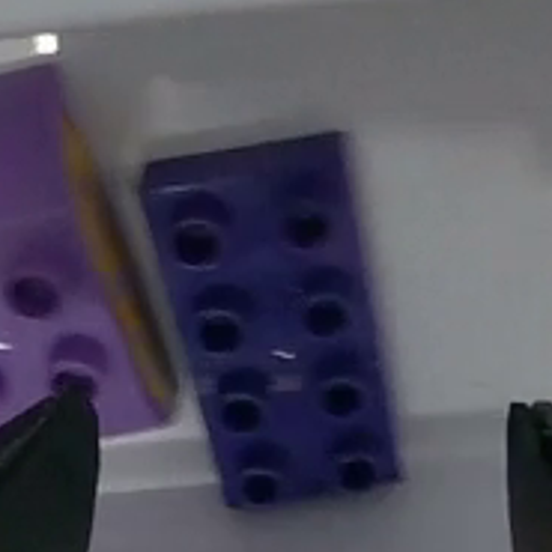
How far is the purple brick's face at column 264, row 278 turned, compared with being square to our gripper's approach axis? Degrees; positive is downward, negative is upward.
-23
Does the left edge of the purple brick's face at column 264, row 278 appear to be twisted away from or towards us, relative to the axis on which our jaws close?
Towards us
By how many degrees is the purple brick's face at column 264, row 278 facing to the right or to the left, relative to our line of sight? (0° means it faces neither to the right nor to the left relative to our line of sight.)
To the right by 8 deg
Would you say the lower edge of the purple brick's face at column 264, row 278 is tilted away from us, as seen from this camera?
Yep
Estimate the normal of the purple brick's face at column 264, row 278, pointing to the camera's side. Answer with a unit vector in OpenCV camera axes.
(0.13, 0.46, -0.88)
